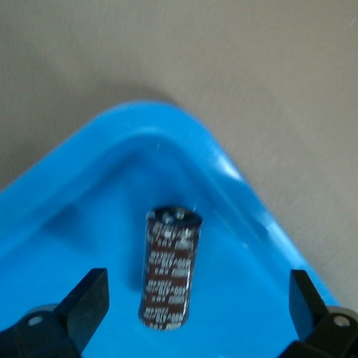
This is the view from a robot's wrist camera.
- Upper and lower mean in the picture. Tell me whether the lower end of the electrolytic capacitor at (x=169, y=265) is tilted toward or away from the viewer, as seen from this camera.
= away
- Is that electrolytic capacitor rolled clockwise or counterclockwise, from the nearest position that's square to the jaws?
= CW
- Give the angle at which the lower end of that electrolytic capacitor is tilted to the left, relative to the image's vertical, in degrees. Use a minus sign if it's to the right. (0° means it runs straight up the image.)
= 6
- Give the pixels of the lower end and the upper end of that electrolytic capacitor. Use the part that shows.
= (x=162, y=329) and (x=176, y=206)
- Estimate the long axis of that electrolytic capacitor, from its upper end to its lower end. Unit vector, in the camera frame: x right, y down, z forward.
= (-0.11, 0.97, 0.23)
